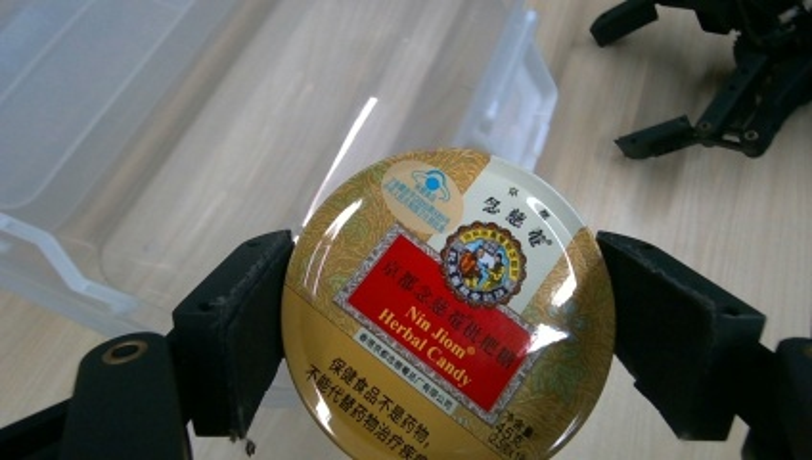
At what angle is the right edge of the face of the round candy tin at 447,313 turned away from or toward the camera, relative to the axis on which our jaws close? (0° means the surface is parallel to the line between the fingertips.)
Away by 1°.
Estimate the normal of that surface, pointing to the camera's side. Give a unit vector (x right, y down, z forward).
x=0.02, y=-0.13, z=-0.99
